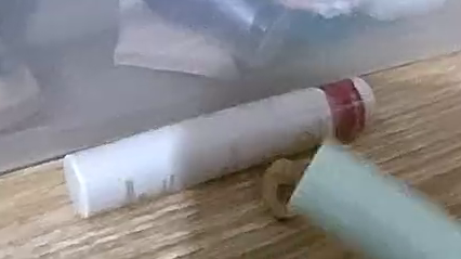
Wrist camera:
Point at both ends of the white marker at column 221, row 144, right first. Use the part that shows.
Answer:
column 373, row 98 and column 68, row 191
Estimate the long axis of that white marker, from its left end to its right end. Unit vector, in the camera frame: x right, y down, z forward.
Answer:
(0.85, -0.25, 0.47)
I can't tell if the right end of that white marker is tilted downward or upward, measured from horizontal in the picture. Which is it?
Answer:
up
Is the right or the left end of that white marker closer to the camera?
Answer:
left
